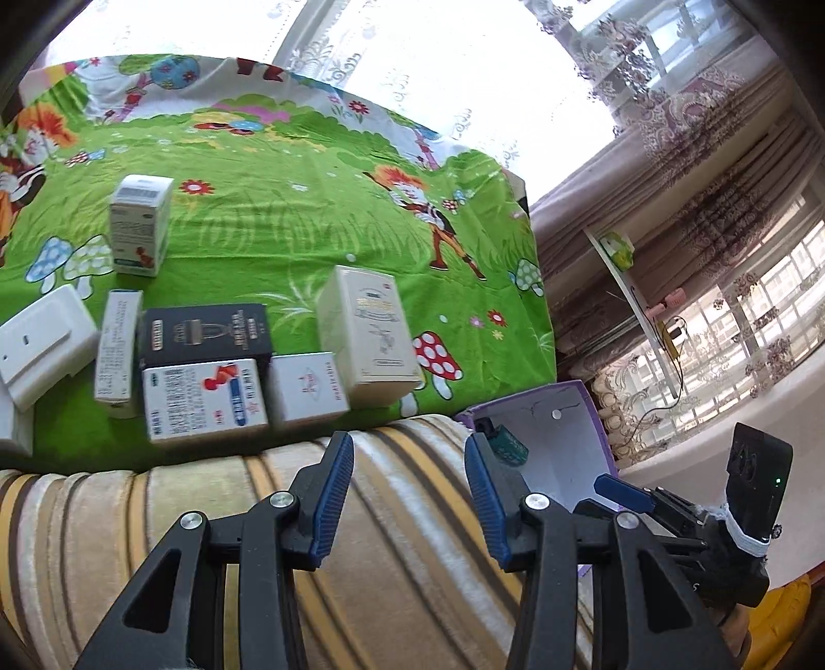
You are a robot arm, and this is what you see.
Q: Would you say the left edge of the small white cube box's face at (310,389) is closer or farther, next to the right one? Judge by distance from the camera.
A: Closer
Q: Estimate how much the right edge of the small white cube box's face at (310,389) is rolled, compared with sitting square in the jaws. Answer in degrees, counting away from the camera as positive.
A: 31
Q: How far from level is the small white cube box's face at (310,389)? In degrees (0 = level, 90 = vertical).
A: 3 deg
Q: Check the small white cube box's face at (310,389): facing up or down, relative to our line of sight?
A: Up
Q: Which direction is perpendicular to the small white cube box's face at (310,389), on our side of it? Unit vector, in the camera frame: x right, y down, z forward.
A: (0.55, -0.48, -0.69)
